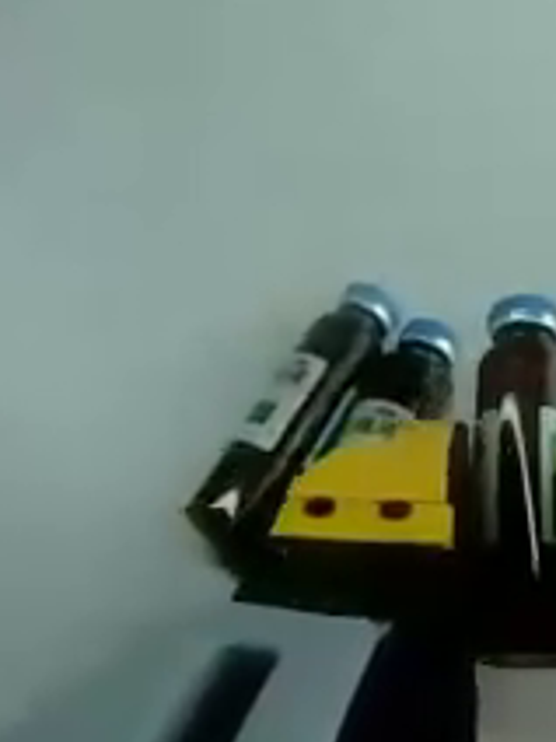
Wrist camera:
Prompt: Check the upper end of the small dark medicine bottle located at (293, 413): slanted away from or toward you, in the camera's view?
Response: away

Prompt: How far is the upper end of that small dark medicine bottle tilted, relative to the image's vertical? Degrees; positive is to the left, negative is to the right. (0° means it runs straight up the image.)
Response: -36

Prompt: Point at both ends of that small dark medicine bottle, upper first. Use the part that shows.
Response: (382, 289) and (205, 536)

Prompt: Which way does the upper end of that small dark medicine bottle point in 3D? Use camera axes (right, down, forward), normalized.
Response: x=0.56, y=-0.72, z=0.42

